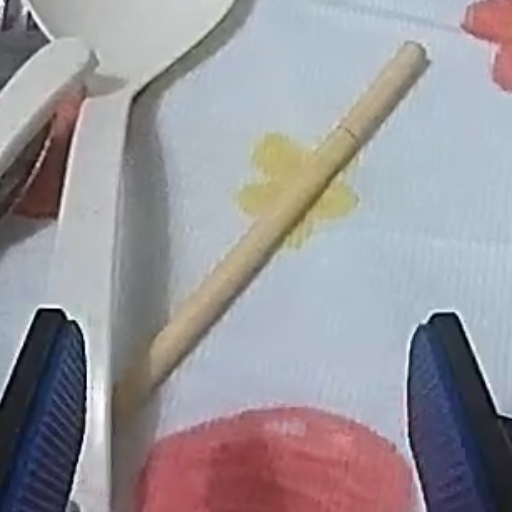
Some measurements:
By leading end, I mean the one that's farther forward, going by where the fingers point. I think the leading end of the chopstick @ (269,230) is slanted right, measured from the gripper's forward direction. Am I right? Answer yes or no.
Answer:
Yes.
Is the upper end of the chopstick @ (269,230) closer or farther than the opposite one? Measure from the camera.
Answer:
Farther.
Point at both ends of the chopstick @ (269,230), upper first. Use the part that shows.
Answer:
(424,46) and (111,411)
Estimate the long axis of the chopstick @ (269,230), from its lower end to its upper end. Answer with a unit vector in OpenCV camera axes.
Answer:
x=0.61, y=-0.72, z=0.33
